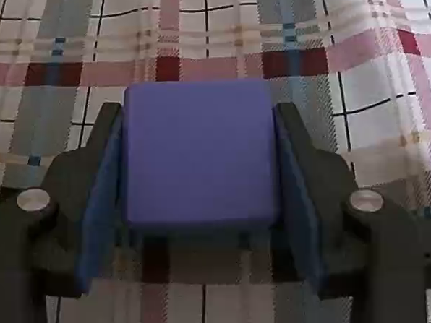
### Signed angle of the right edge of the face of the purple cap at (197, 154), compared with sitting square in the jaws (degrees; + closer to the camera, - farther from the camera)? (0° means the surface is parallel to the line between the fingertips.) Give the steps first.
Normal (right, down, forward): x=0.03, y=-0.21, z=-0.98
Line between the fingertips: x=1.00, y=-0.01, z=0.05
Result: 1

